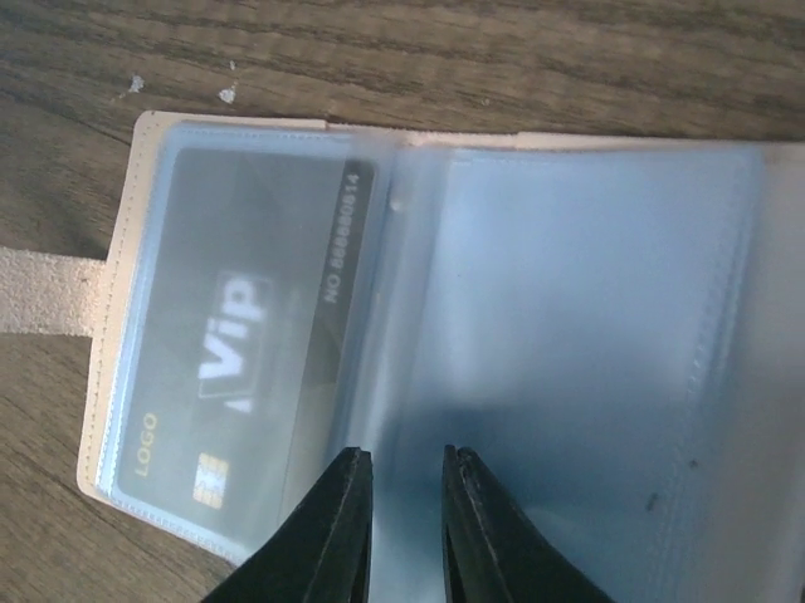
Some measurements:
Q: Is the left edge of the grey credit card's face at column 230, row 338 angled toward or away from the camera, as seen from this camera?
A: Away from the camera.
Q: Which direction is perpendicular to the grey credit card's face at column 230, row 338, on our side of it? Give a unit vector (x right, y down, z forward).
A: [-0.33, -0.05, -0.94]
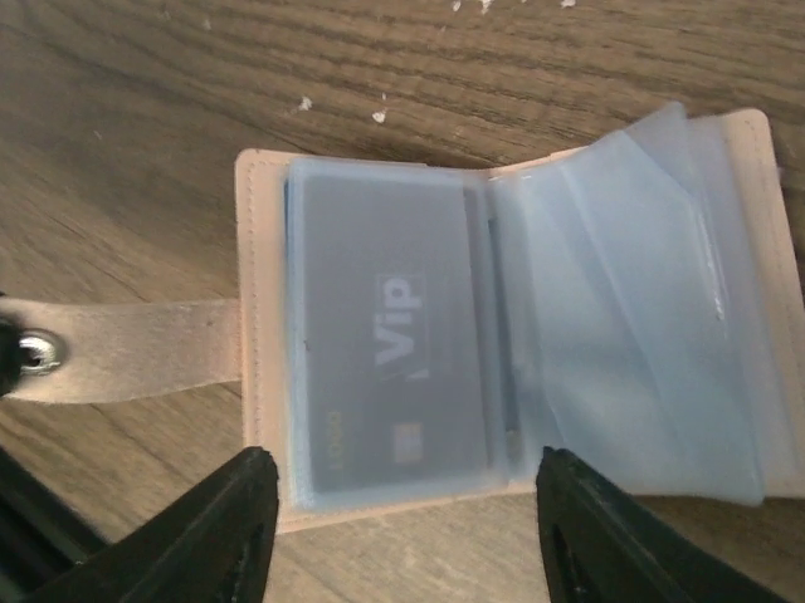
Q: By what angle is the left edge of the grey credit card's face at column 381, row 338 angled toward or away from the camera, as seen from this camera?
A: 15° toward the camera.
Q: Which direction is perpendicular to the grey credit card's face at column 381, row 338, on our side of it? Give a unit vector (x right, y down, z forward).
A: [0.30, -0.14, -0.94]
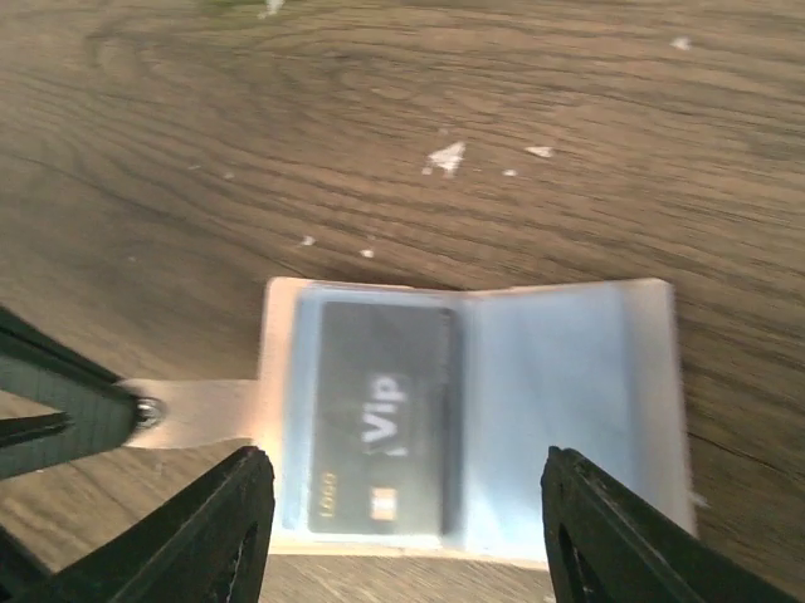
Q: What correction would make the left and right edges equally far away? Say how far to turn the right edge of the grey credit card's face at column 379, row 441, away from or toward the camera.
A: 0°.
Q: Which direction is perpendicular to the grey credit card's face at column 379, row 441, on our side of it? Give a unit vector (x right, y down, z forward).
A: [0.05, -0.20, -0.98]
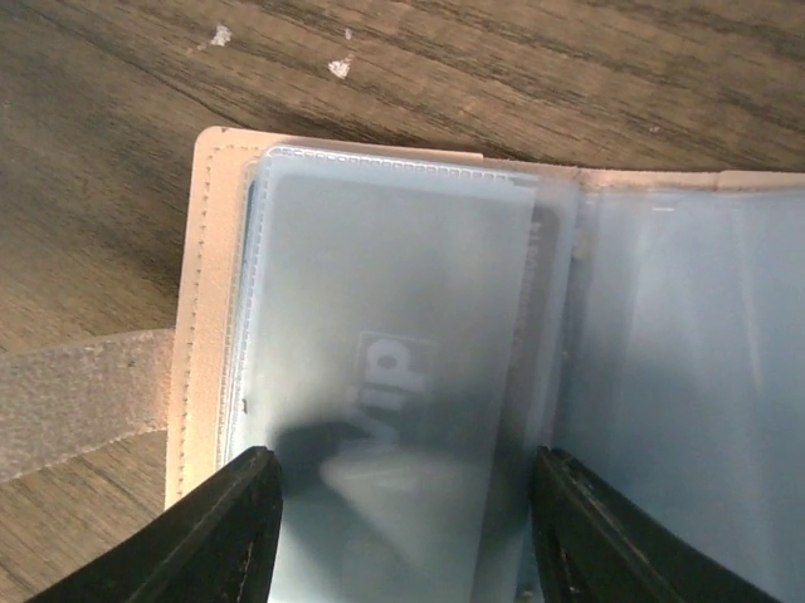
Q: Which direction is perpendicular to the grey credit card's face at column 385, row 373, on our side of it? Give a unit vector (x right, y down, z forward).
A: [-0.14, 0.03, -0.99]
